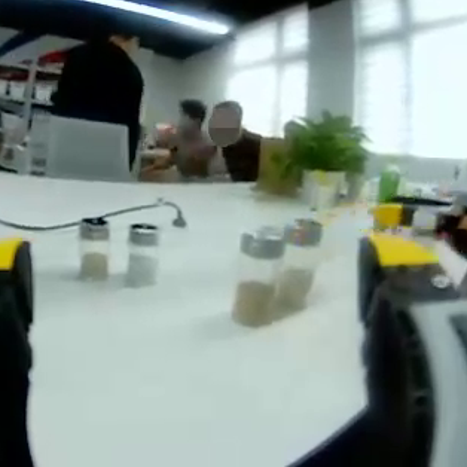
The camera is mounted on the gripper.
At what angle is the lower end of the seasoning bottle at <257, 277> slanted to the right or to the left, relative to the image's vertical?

To the left by 9 deg

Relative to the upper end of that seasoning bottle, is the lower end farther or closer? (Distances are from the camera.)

Farther

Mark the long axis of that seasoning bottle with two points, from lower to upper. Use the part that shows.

<249, 326> and <264, 227>

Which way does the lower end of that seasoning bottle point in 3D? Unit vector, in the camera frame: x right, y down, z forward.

x=-0.09, y=0.95, z=0.31

